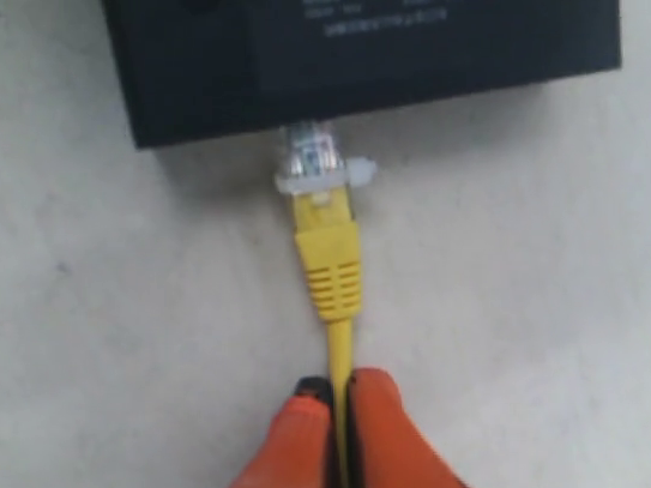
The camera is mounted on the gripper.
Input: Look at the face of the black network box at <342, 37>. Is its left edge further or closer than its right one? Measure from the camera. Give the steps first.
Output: Normal (right, down, forward): (0.18, 0.20, -0.96)
Result: closer
